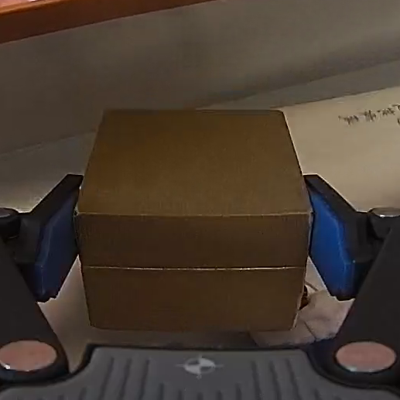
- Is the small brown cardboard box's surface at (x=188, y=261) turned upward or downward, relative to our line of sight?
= Down.
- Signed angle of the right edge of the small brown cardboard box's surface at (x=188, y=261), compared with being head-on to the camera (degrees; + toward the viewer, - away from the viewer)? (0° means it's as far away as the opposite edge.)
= 3
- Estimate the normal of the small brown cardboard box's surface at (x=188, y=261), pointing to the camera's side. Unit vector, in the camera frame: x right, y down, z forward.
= (-0.03, 0.55, -0.83)
